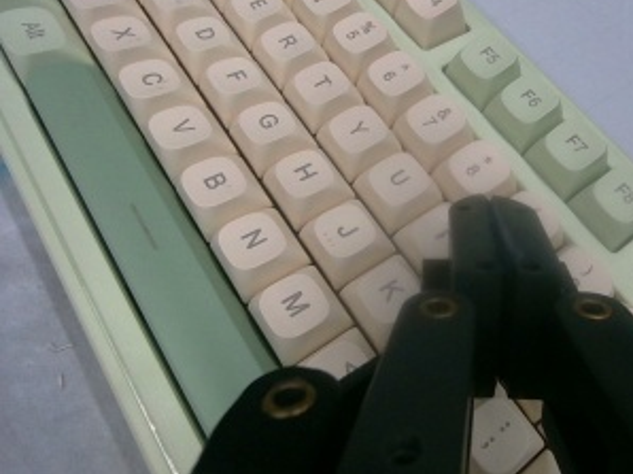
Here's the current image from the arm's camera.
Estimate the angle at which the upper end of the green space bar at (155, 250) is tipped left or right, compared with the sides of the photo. left by 29°
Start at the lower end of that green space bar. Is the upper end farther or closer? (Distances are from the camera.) farther
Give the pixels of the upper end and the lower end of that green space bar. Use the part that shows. (52, 63) and (243, 409)
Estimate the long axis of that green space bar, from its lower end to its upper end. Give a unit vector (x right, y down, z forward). (-0.50, -0.75, 0.42)
